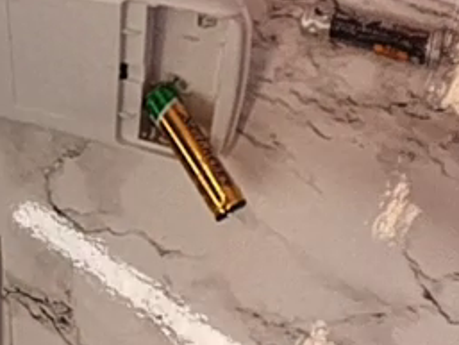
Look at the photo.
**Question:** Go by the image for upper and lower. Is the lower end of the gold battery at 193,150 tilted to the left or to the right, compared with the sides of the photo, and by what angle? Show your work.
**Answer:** Ends: lower 232,212; upper 152,89
Result: 33 degrees to the right

